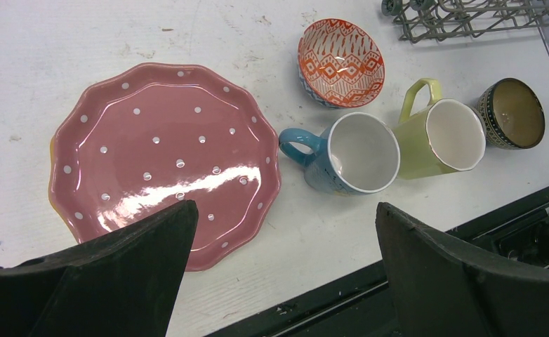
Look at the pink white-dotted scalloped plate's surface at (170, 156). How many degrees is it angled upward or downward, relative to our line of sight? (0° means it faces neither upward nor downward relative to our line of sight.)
13° upward

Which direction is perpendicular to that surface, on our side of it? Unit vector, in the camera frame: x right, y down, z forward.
(0.20, -0.18, -0.96)

